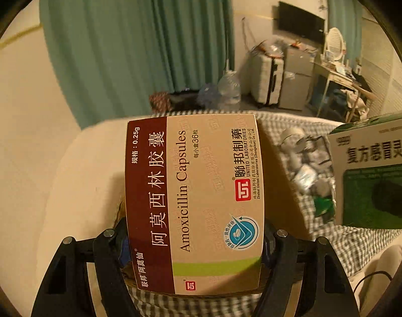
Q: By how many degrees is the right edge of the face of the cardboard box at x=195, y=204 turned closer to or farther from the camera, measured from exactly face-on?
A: Closer by 3 degrees.
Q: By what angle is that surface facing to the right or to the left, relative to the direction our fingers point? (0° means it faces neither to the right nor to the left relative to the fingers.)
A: Left by 5 degrees.
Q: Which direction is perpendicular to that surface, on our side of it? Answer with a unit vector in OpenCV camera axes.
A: (-0.02, -0.21, -0.98)
